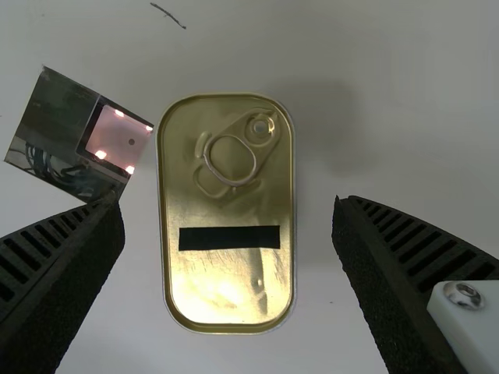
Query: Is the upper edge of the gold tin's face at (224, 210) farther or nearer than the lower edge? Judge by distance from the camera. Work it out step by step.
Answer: Normal (right, down, forward): (-0.03, 0.10, -0.99)
Result: Nearer
